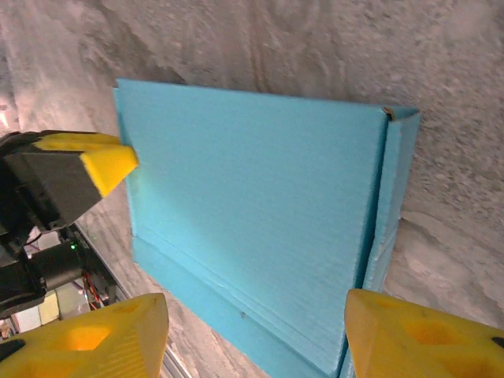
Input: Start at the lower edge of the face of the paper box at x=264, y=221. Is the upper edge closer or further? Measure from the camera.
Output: closer
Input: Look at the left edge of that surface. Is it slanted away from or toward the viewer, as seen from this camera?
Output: away from the viewer
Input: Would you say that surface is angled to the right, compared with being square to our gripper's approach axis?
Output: no
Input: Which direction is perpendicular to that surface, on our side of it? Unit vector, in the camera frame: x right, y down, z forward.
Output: [-0.68, 0.26, -0.68]
